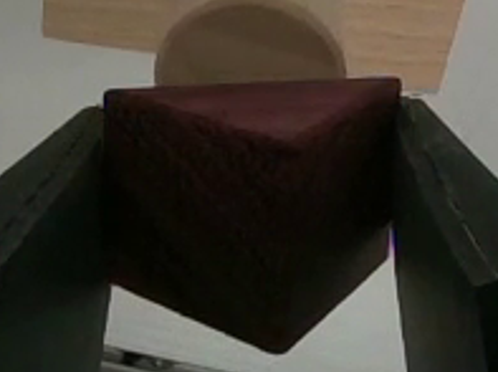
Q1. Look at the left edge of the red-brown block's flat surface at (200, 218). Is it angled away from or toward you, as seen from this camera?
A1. away from me

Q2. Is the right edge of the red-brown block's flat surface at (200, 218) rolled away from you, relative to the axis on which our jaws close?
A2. no

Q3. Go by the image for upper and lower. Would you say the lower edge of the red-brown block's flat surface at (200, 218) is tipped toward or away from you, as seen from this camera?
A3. away from me

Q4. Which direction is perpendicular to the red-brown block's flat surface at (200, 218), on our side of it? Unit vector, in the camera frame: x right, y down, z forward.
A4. [-0.43, 0.31, -0.85]

